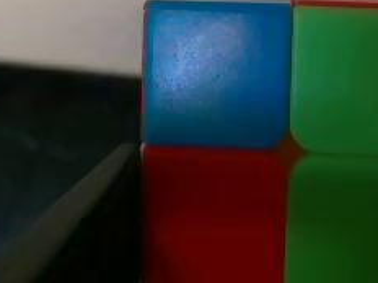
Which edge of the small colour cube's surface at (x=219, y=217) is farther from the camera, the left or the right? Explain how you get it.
Normal (right, down, forward): x=-0.20, y=0.33, z=-0.92
Result: Left
